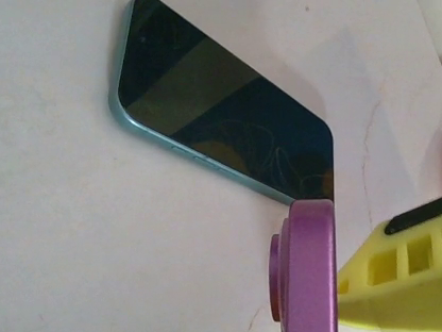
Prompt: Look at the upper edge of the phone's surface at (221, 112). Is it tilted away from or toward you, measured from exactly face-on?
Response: away

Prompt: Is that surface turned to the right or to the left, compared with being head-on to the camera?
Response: right

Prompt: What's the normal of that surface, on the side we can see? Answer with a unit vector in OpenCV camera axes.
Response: [0.62, -0.33, -0.72]

